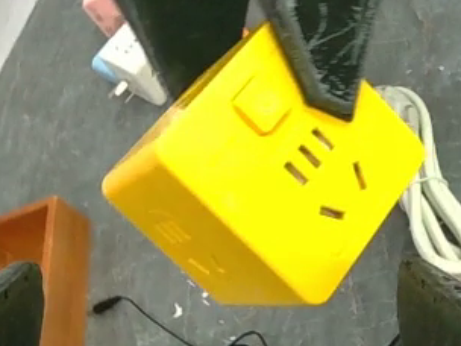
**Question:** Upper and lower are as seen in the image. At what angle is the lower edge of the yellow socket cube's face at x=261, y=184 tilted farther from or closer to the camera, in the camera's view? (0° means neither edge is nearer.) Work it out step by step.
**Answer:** Normal (right, down, forward): [0.40, -0.12, -0.91]
Result: Closer by 7 degrees.

